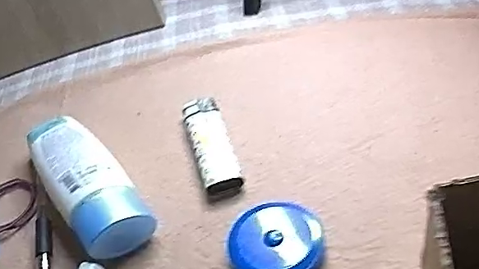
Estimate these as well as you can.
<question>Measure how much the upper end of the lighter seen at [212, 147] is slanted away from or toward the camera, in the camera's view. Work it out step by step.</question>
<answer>Ends: upper [196, 98]; lower [227, 197]
Axis, lower to upper (right, down, forward): [-0.23, -0.63, 0.74]
Result: away by 48 degrees</answer>
